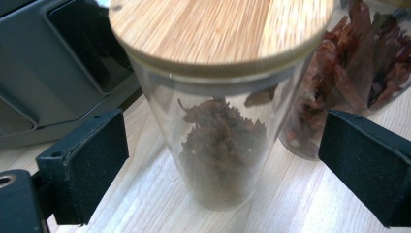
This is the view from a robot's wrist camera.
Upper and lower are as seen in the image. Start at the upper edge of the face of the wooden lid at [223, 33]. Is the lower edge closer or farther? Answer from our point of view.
Closer.
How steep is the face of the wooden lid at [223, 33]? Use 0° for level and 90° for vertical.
2 degrees.
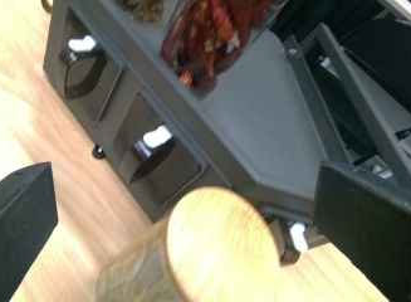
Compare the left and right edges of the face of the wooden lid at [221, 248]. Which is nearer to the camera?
Left.
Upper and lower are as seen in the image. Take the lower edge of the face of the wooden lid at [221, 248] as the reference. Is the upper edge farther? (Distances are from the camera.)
Yes.
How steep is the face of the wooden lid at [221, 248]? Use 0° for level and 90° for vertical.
2 degrees.
